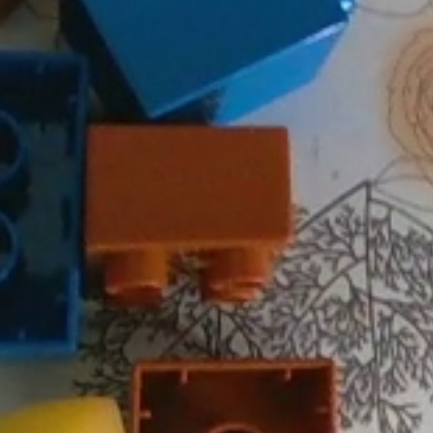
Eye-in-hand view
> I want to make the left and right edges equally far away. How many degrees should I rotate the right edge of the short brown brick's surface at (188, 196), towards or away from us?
turn it 5 deg towards us
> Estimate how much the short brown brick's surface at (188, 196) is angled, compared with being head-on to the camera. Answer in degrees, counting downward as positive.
-13
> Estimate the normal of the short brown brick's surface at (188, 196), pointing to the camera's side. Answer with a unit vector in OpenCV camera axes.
[0.10, -0.22, -0.97]
